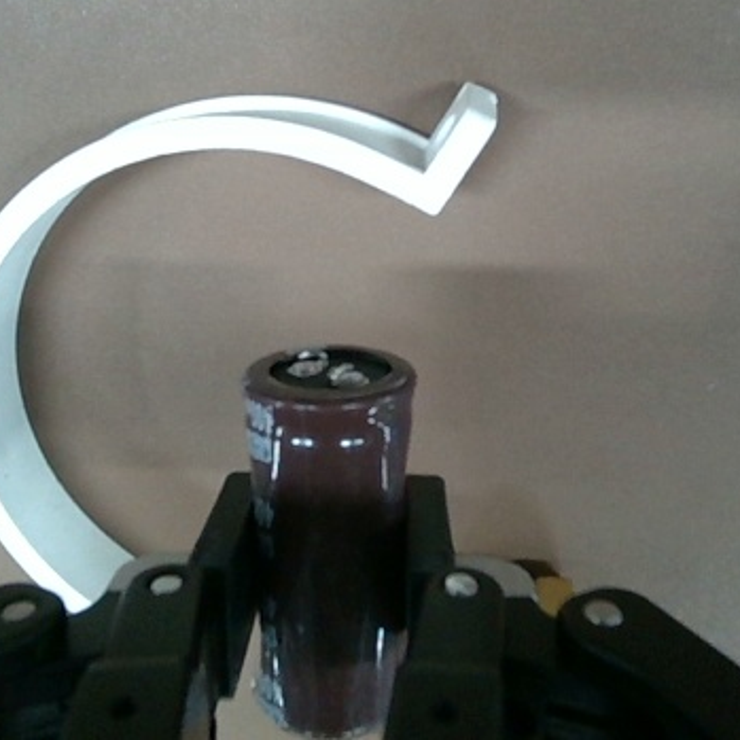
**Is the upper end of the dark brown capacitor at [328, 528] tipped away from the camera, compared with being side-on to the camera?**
no

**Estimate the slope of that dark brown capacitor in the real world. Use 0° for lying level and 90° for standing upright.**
9 deg

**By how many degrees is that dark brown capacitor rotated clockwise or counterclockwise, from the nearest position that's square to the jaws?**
0 deg

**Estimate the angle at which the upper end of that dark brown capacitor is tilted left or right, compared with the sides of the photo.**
2 deg left

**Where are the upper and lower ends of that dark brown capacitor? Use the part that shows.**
[322, 346] and [336, 736]

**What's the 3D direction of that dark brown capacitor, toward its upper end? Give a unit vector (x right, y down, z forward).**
[-0.02, -0.95, -0.31]

